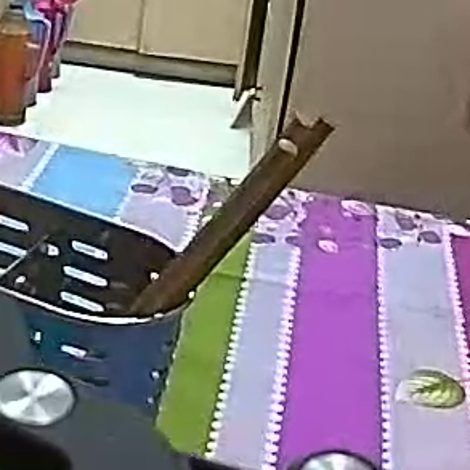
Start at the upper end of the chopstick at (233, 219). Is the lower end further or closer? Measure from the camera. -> Further
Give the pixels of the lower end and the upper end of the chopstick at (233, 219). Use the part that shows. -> (140, 318) and (320, 116)
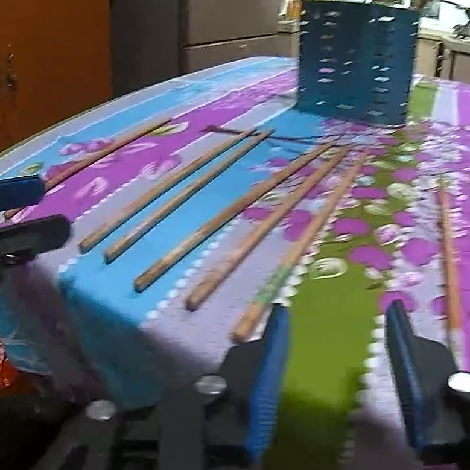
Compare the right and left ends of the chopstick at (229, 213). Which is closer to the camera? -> Left
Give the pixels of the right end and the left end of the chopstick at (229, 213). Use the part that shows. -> (329, 142) and (134, 288)
